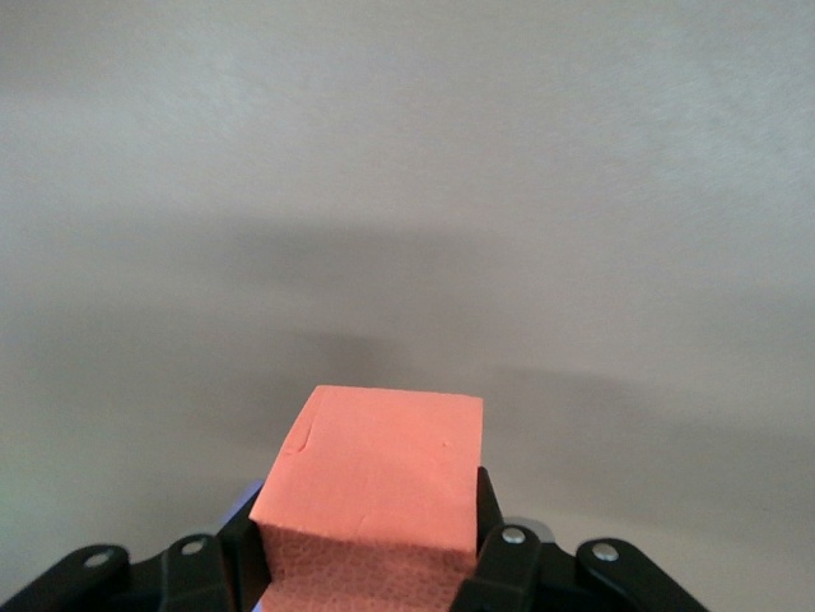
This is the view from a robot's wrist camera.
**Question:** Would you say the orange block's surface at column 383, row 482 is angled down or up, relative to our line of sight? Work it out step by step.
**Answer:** Normal (right, down, forward): (-0.03, -0.90, -0.43)
Result: up

